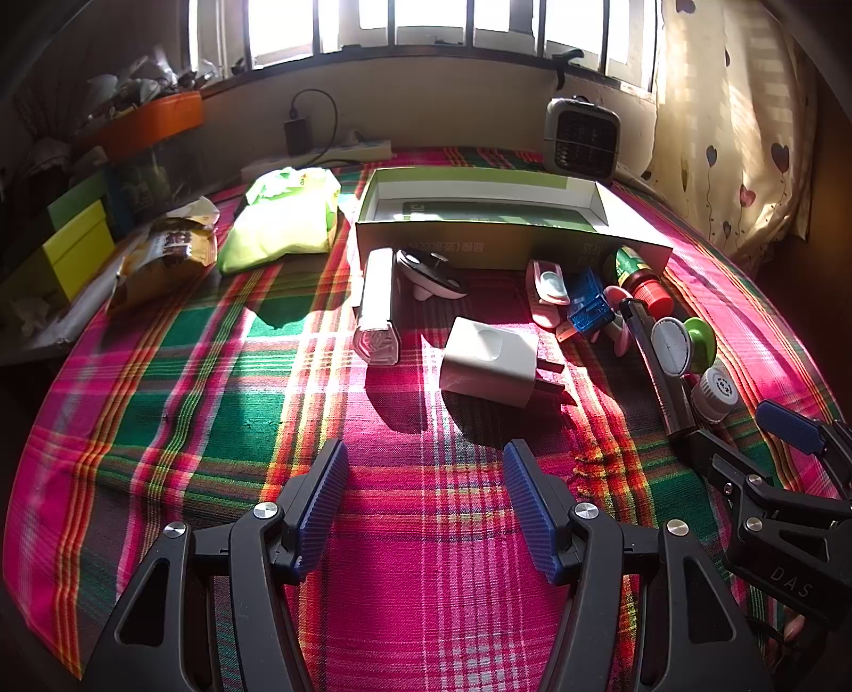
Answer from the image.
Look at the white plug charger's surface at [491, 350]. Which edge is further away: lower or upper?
the upper edge
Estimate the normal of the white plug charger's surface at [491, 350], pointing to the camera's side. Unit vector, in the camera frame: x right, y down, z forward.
(0.04, -0.69, -0.72)
